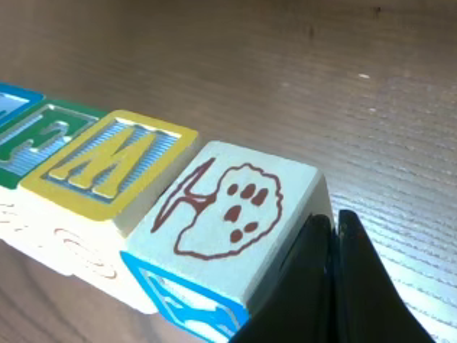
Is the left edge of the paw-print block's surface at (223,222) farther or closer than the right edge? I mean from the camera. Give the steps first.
Normal (right, down, forward): [-0.27, -0.62, -0.74]
Result: Farther

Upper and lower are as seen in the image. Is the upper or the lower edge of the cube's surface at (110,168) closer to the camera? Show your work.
Normal (right, down, forward): [-0.27, -0.70, -0.67]
Result: Lower

